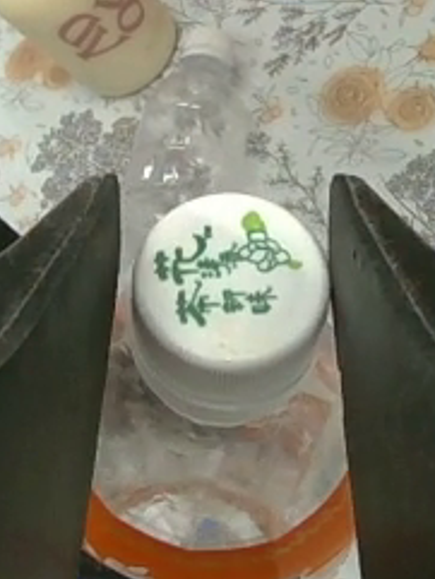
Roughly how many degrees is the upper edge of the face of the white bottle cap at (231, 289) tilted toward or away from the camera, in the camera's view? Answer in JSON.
{"direction": "away", "degrees": 24}
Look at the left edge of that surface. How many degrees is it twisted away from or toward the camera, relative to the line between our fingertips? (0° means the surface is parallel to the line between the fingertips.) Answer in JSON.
{"direction": "toward", "degrees": 3}
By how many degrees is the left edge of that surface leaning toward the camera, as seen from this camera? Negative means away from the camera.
3
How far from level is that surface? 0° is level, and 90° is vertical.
32 deg
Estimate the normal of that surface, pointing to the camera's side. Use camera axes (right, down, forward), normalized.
(0.03, -0.41, -0.91)
